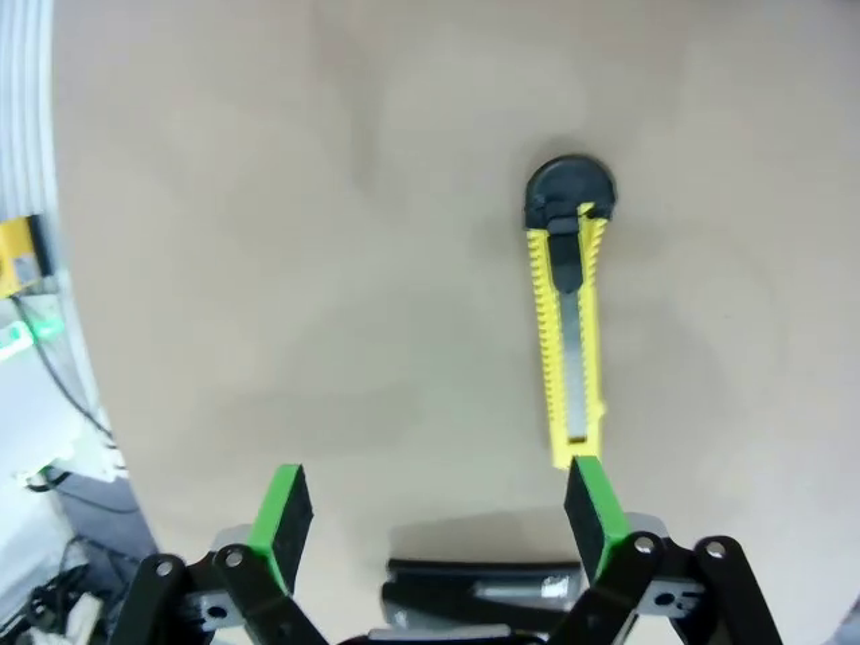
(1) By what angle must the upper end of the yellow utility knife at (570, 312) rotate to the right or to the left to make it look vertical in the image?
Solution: turn it 2 degrees right
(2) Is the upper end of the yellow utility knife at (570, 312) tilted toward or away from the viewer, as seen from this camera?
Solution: toward
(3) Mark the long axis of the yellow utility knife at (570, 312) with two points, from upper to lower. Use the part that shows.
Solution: (559, 156) and (572, 468)
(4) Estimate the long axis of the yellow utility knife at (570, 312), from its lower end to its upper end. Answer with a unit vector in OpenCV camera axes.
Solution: x=-0.16, y=-0.90, z=-0.40
